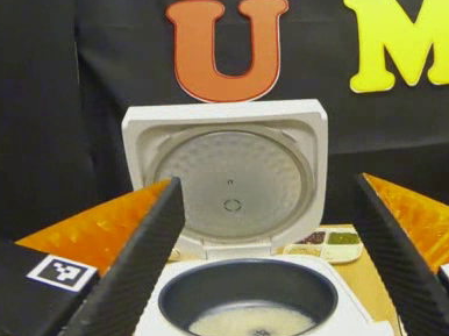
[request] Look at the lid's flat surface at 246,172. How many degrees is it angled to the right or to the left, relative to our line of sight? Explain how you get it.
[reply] Normal (right, down, forward): (0.00, 0.58, -0.82)
Result: 4° right
